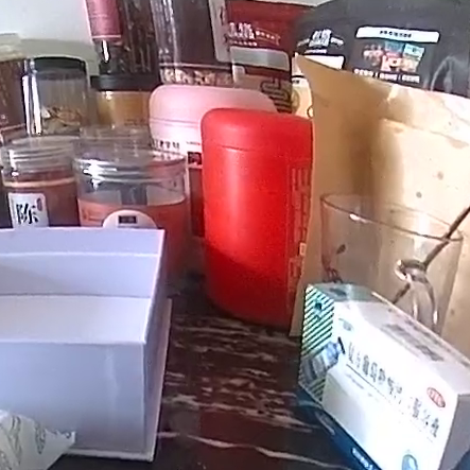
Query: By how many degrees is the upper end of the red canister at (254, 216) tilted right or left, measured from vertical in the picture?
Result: 2 deg right.
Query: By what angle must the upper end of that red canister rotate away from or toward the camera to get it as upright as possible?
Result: Turn it 1 deg toward the camera.
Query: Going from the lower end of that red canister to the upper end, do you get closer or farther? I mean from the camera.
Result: Closer.
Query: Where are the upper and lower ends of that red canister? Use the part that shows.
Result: (254, 108) and (246, 325)
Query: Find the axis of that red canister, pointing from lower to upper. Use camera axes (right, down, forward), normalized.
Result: [0.09, -0.97, -0.22]
